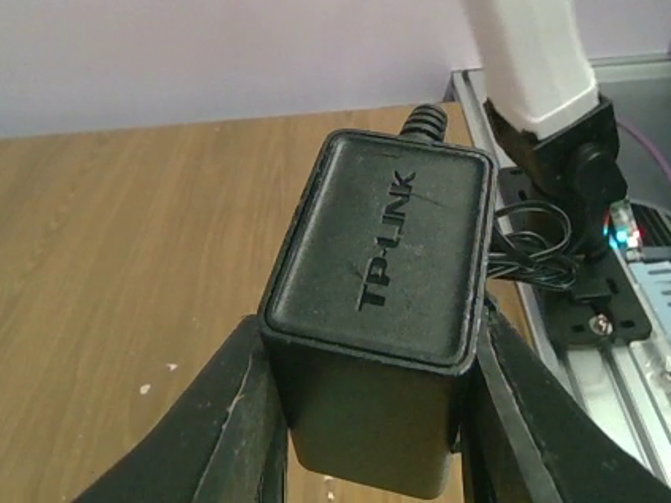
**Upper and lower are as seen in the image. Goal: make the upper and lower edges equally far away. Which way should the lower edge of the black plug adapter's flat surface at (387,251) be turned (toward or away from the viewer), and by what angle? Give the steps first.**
Normal (right, down, forward): x=-0.07, y=-0.52, z=-0.85
Result: turn it 31° away from the viewer

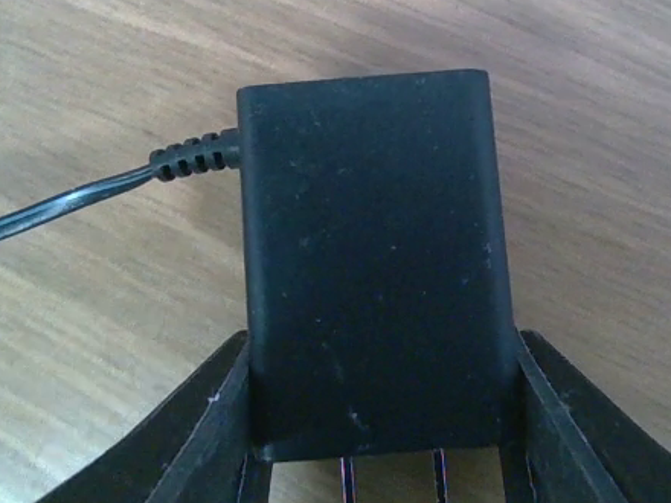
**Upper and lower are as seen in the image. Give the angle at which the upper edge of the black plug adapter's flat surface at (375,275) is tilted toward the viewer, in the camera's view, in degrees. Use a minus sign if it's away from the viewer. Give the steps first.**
Normal (right, down, forward): x=-0.09, y=0.01, z=-1.00
Result: 3

